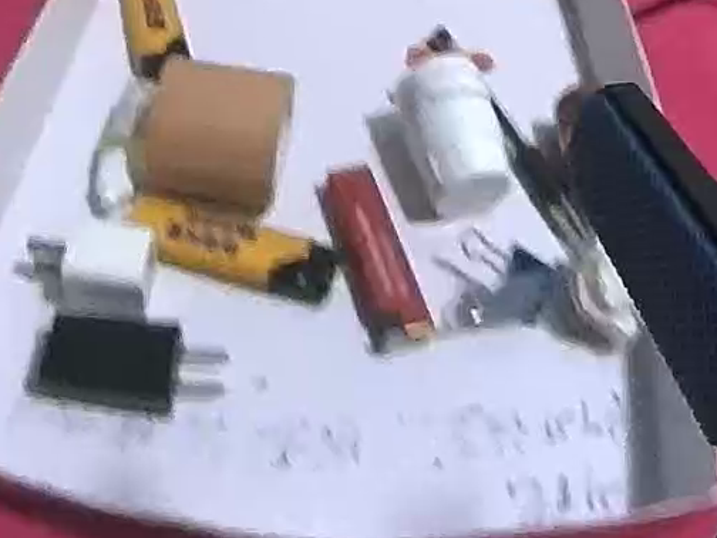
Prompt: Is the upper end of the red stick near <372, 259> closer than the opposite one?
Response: No.

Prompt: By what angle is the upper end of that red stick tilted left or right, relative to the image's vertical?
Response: 21 deg left.

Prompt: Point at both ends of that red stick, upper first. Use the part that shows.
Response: <338, 168> and <407, 348>

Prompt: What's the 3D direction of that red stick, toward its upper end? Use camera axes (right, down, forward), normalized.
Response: [-0.30, -0.82, 0.48]

